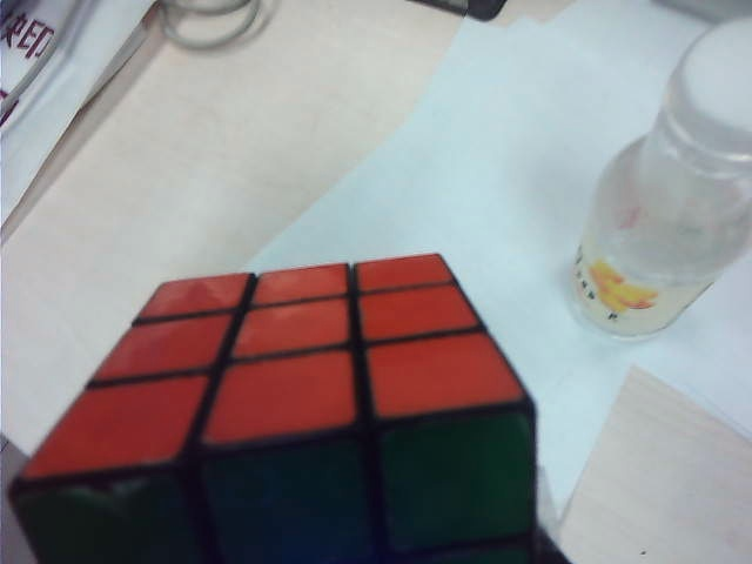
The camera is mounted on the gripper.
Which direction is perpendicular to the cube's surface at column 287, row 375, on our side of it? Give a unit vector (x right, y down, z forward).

(-0.09, -0.92, -0.39)

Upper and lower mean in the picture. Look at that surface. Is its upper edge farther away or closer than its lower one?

Farther away.

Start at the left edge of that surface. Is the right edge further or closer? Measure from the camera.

Closer.

